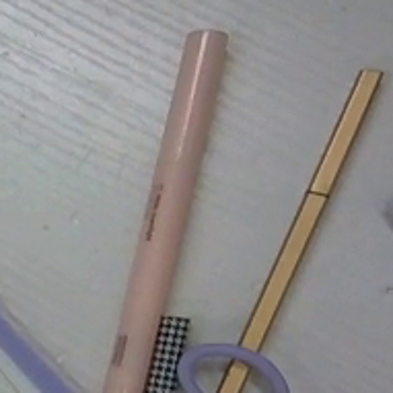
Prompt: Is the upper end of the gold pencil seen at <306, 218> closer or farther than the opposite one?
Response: farther

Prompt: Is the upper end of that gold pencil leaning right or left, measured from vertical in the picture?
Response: right

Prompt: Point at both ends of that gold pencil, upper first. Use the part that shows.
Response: <374, 70> and <248, 349>

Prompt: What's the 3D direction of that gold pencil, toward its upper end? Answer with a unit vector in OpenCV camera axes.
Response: [0.31, -0.92, 0.22]

